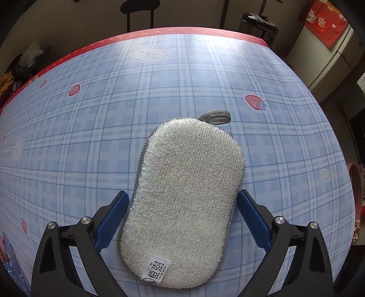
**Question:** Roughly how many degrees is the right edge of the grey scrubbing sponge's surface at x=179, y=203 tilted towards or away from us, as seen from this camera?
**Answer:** 0°

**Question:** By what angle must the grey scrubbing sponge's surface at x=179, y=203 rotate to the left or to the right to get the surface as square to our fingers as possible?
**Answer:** turn it 1° to the left

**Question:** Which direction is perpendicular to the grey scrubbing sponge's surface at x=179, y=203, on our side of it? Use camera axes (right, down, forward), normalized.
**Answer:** x=0.03, y=-0.36, z=-0.93

